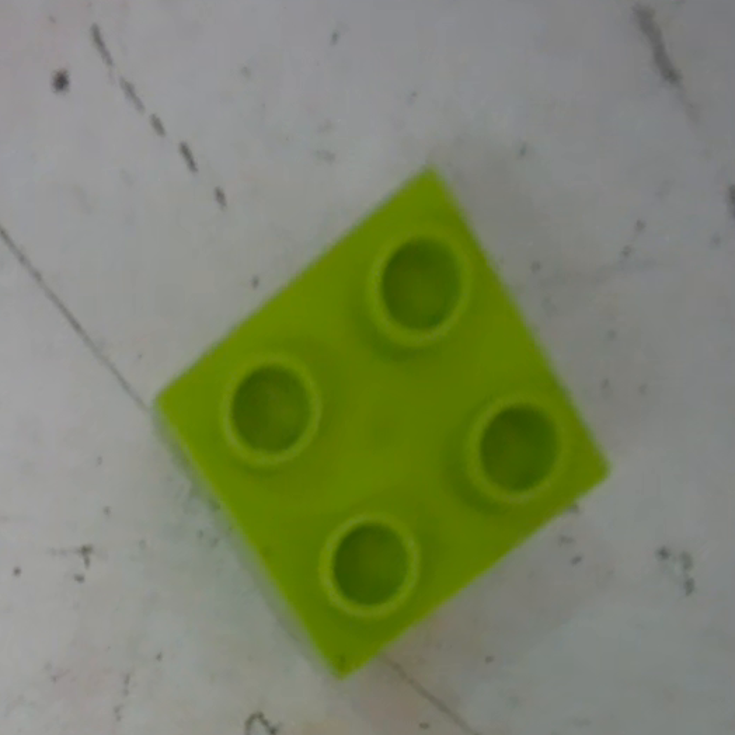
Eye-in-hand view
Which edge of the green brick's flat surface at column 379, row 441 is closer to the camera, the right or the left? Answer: Left
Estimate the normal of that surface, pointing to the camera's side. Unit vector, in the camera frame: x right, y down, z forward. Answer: [0.22, -0.16, -0.96]
